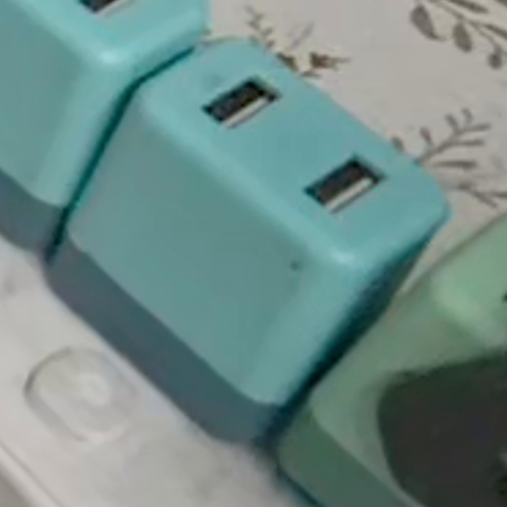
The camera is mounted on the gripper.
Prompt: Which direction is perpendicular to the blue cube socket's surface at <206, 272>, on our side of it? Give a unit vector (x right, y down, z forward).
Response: x=-0.58, y=0.43, z=-0.69

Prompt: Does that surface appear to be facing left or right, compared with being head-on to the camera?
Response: Left.

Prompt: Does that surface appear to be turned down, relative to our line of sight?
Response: Yep.

